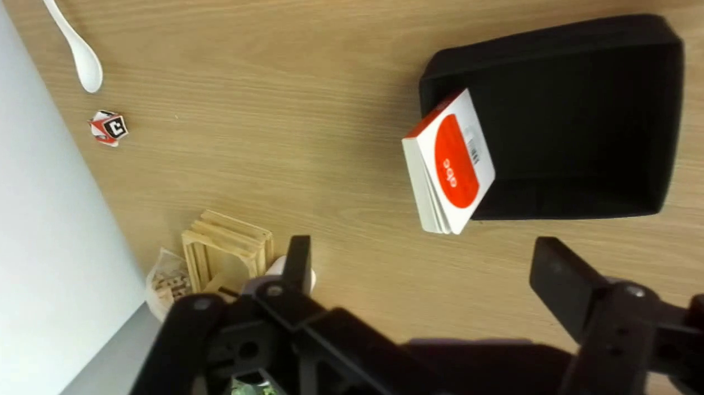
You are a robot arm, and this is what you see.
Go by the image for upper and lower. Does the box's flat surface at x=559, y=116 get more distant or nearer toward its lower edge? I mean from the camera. more distant
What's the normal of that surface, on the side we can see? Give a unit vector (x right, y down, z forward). [-0.34, 0.54, -0.77]
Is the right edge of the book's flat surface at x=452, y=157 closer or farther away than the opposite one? farther away
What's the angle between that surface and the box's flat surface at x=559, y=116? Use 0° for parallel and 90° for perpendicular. 76 degrees
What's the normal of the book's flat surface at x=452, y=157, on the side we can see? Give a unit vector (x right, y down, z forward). [0.73, -0.06, -0.68]
